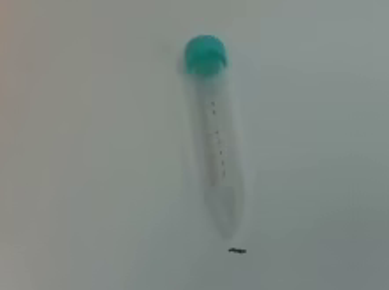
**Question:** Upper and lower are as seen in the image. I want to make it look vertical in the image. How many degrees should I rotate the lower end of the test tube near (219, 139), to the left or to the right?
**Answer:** Turn it 8 deg left.

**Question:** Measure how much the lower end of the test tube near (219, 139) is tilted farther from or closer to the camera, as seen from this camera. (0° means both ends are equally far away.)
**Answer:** 42 deg closer.

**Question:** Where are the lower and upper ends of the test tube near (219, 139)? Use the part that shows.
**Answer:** (233, 242) and (205, 35)

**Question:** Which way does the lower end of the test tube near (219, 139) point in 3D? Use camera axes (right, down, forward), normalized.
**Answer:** (0.08, 0.75, -0.66)

